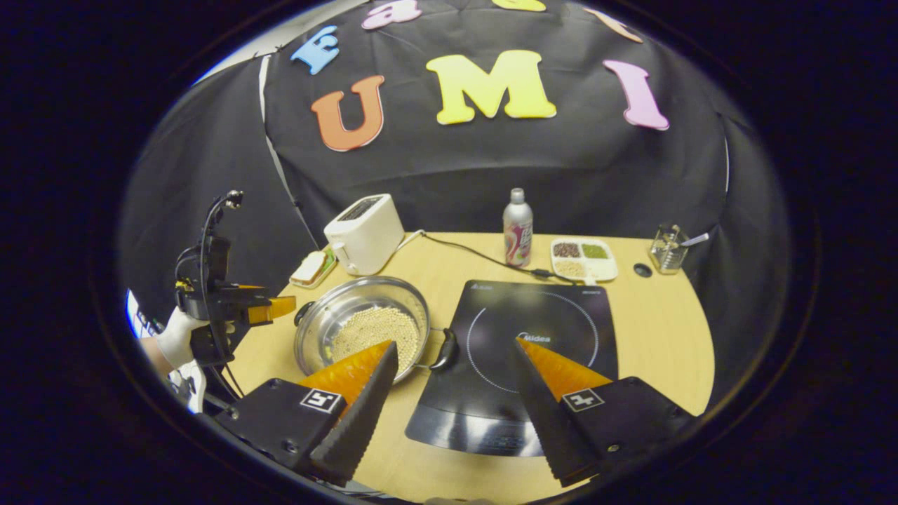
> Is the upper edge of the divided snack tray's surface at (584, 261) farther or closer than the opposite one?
farther
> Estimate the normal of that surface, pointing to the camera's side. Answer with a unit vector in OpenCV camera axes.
[-0.20, -0.80, -0.56]
